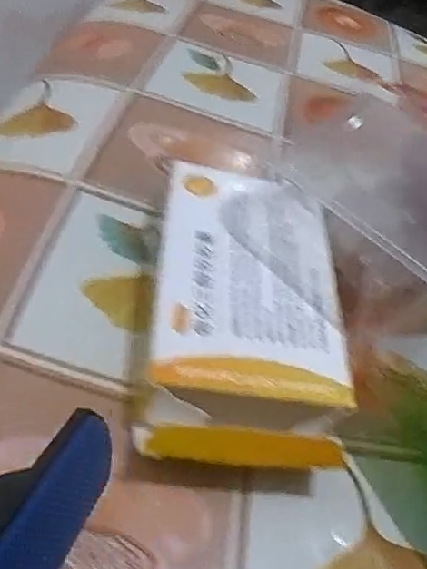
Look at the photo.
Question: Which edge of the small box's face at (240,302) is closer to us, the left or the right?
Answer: left

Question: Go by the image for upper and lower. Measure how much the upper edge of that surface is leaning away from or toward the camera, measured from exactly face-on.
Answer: 40° away

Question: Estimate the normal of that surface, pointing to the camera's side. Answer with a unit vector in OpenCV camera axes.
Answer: (0.21, -0.65, -0.73)

